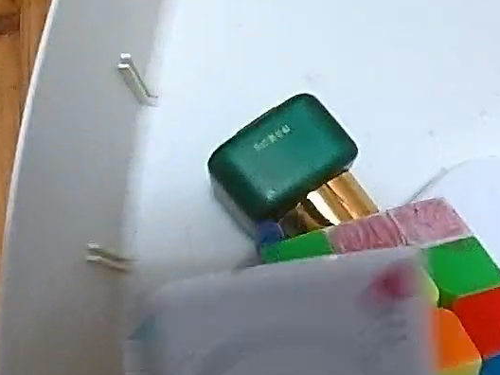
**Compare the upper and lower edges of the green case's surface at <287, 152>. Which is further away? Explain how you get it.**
Normal (right, down, forward): (0.02, -0.24, -0.97)
Result: Upper

